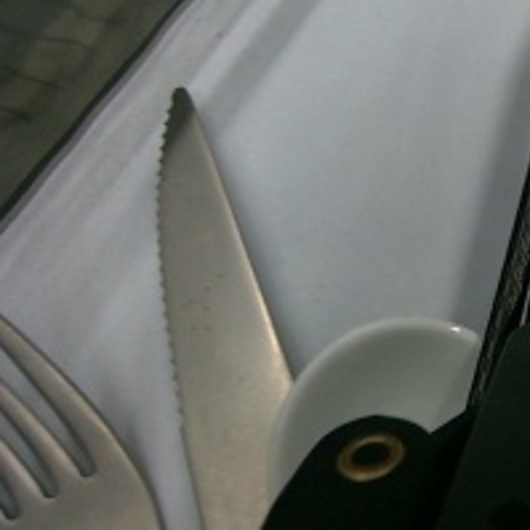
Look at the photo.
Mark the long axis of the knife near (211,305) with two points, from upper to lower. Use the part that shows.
(174,89) and (250,528)
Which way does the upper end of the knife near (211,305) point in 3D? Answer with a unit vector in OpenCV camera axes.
x=-0.19, y=-0.90, z=0.40
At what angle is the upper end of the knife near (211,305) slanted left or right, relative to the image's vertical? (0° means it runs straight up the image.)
10 degrees left.
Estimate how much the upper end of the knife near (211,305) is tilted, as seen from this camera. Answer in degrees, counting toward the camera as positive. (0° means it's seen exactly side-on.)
-24
